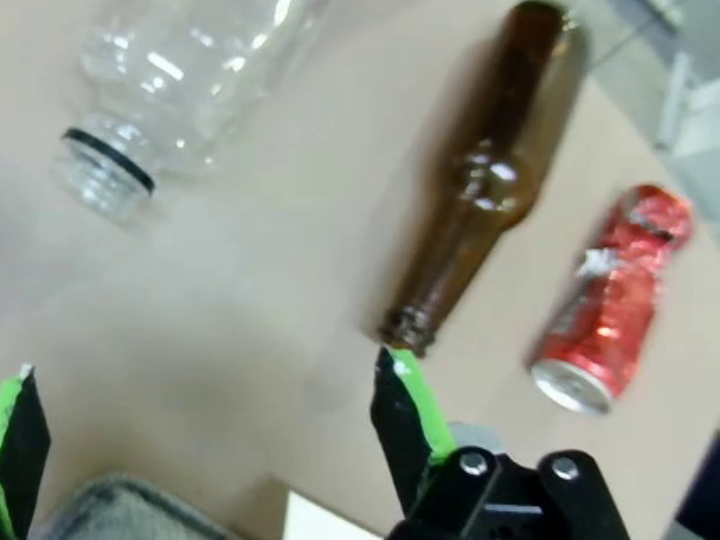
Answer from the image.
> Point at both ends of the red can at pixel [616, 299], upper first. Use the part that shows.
[661, 188] and [562, 405]
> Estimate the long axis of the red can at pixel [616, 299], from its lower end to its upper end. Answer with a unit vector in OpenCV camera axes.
x=0.55, y=-0.79, z=0.28
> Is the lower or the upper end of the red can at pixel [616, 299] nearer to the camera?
lower
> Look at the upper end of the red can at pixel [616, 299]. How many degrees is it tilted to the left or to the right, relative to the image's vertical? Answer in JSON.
{"direction": "right", "degrees": 25}
